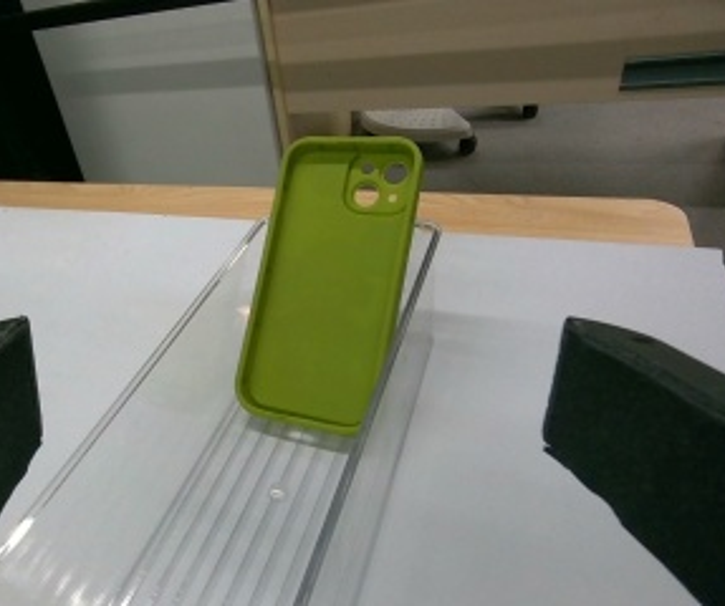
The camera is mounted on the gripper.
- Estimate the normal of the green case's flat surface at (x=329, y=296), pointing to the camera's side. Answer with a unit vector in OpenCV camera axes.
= (-0.18, -0.22, -0.96)
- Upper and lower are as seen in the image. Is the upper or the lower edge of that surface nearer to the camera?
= lower
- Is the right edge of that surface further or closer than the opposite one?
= closer
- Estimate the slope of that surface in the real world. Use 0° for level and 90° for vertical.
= 40°
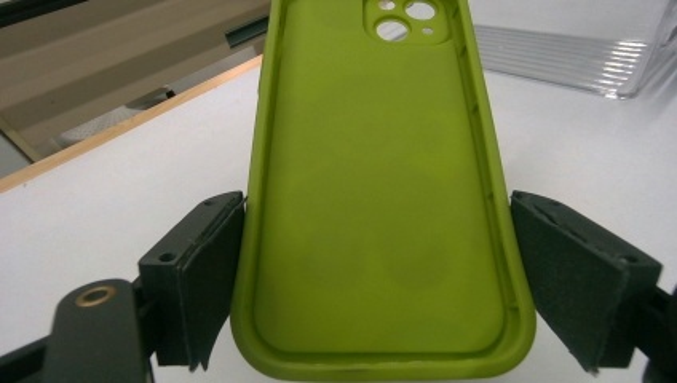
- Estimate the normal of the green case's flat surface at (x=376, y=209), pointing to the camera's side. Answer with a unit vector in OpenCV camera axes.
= (0.01, -0.39, -0.92)
